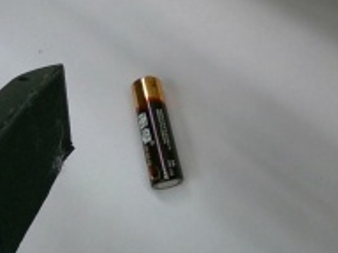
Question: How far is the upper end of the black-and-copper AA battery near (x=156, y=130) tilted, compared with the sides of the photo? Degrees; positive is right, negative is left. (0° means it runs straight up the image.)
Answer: -12

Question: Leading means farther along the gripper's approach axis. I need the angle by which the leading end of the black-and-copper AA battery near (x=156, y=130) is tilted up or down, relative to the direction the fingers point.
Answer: Up by 44 degrees

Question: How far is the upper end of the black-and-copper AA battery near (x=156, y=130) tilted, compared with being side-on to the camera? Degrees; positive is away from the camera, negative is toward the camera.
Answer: 19

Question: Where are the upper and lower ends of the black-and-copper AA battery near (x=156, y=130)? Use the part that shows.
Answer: (x=144, y=76) and (x=168, y=187)

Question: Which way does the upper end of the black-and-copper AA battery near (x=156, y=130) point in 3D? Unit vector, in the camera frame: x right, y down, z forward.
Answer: (-0.22, -0.92, 0.32)

